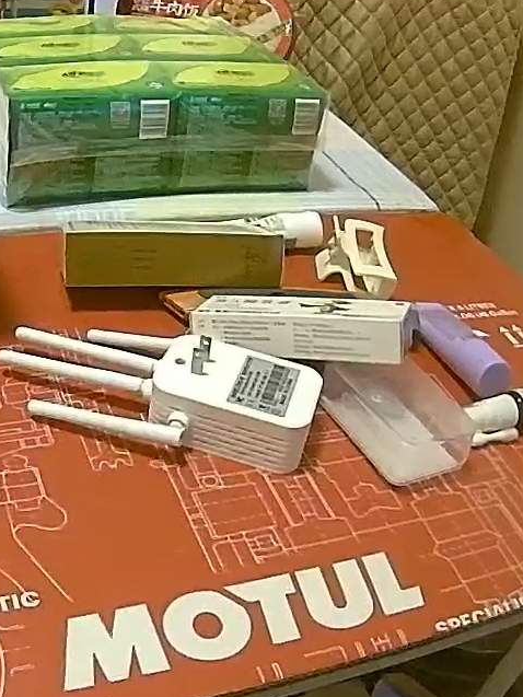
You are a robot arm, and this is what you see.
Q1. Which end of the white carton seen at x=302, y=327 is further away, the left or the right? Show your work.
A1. Ends: right x=415, y=338; left x=189, y=317
Axis, left to right (right, down, forward): [0.94, 0.09, -0.33]
Result: left

